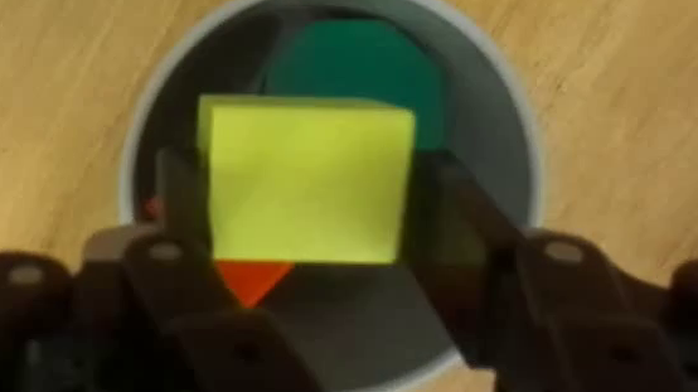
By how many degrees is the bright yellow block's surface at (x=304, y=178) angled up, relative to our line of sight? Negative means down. -11
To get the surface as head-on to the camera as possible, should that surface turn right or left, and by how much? Turn it left by 10 degrees.
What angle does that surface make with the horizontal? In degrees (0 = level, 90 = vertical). 5 degrees.
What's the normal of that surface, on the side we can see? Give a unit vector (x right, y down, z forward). x=0.22, y=0.20, z=-0.95
